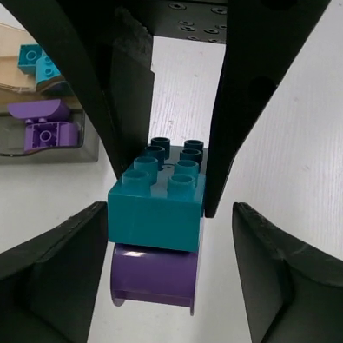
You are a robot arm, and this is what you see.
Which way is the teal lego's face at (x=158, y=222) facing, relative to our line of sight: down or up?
down
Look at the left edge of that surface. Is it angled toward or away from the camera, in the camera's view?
away
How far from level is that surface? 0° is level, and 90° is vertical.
35 deg
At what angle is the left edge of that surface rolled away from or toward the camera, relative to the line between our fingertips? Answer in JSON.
{"direction": "away", "degrees": 9}
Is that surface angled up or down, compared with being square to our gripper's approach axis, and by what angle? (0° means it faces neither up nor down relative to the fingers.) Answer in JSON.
{"direction": "up", "degrees": 31}
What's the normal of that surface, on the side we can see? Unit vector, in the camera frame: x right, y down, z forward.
(-0.18, 0.33, -0.93)
